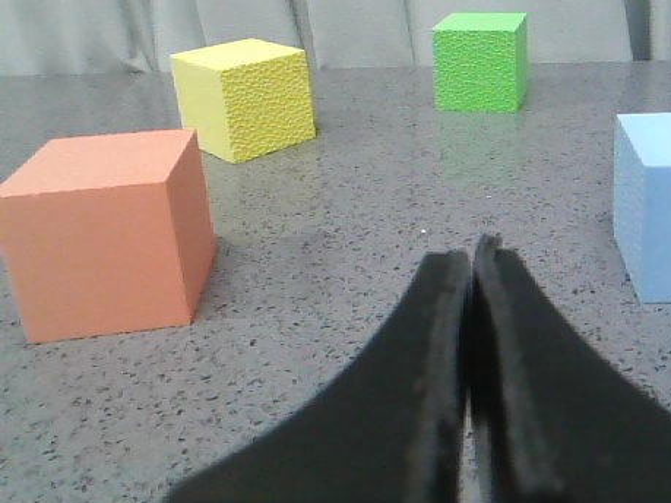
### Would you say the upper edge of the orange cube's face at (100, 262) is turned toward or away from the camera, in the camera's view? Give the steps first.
Normal (right, down, forward): [0.01, 0.48, -0.88]
Result: Toward the camera

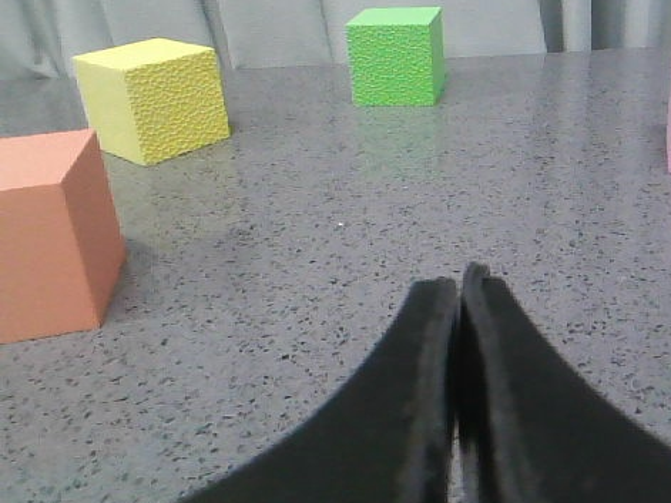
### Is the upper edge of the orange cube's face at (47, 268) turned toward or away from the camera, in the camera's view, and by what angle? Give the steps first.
Normal (right, down, forward): [0.13, 0.48, -0.87]
Result: Toward the camera by 30°

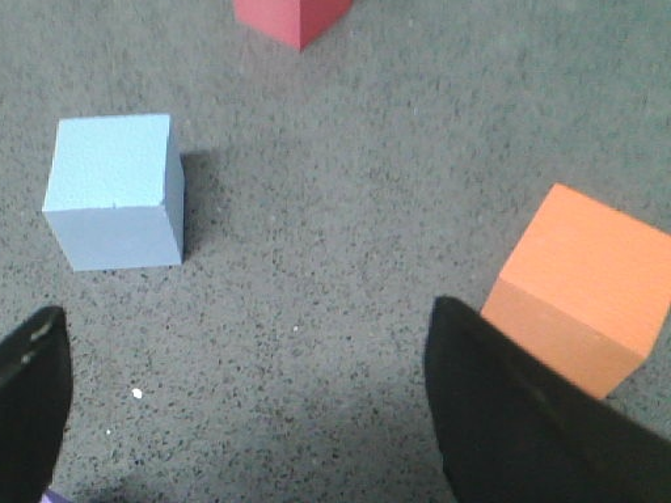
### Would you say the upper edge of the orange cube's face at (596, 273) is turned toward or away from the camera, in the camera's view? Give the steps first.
Normal (right, down, forward): [0.04, -0.49, -0.87]
Result: Away from the camera

